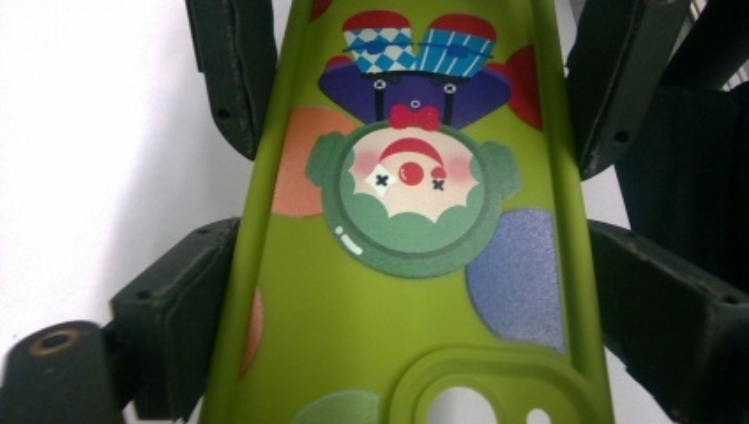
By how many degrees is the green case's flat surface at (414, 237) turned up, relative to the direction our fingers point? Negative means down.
40
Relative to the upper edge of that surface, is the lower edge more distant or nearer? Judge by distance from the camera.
nearer
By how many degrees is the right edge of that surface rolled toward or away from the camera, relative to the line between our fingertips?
2 degrees toward
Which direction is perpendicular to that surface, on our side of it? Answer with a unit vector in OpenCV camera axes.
(-0.04, -0.38, -0.93)
